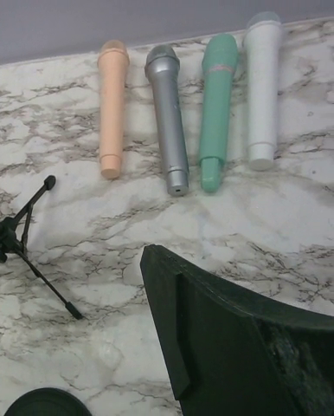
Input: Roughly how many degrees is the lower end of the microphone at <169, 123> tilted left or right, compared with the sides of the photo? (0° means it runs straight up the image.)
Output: 8° right.
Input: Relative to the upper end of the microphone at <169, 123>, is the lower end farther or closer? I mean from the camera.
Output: Closer.
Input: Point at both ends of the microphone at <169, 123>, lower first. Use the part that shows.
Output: <179, 195> and <158, 46>
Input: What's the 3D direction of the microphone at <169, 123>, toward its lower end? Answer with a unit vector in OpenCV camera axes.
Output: (0.10, 0.90, -0.42)
